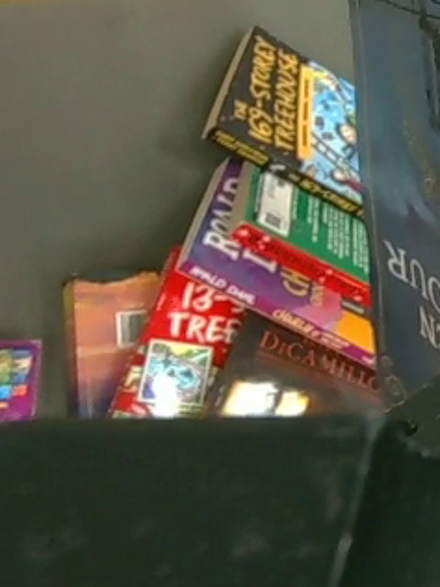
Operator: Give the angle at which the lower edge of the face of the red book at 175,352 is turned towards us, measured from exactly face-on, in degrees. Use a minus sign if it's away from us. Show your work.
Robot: Normal (right, down, forward): [0.35, -0.19, -0.92]
Result: 8
